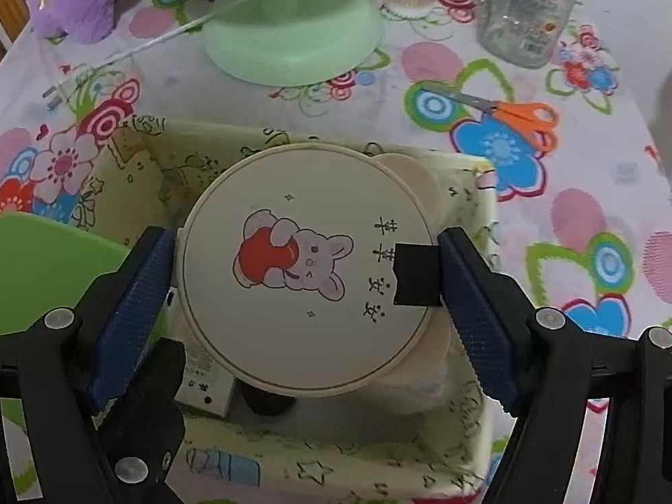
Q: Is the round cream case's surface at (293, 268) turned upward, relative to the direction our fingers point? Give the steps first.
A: Normal (right, down, forward): x=0.03, y=-0.20, z=-0.98
Fingers: x=-0.07, y=-0.53, z=0.84
Result: yes
